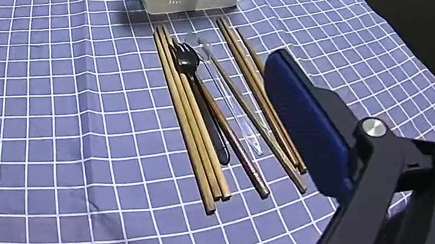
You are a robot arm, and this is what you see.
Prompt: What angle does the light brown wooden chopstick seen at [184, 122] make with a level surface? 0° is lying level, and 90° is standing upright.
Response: 0°

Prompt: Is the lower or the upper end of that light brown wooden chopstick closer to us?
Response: the lower end

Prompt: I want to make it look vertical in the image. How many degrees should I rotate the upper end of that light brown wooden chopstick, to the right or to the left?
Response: turn it 17° to the right

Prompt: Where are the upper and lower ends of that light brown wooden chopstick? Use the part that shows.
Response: [156, 30] and [211, 213]

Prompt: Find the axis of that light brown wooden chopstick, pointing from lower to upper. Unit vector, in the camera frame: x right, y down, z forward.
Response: x=-0.32, y=-0.81, z=0.49

